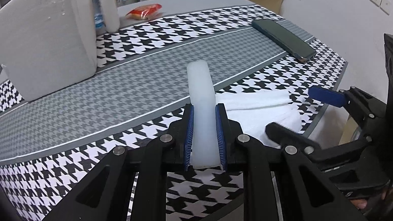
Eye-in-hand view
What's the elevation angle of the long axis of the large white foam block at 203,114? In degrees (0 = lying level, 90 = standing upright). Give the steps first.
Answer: Ends: upper 200,60; lower 206,168
Axis, lower to upper (right, down, forward): x=-0.03, y=-0.89, z=0.45
Up: x=0.04, y=-0.54, z=-0.84
Result: 6 degrees
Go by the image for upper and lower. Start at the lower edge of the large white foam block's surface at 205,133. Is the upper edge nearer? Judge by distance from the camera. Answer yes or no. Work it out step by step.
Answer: Normal (right, down, forward): x=-0.02, y=-0.43, z=-0.90
Result: No
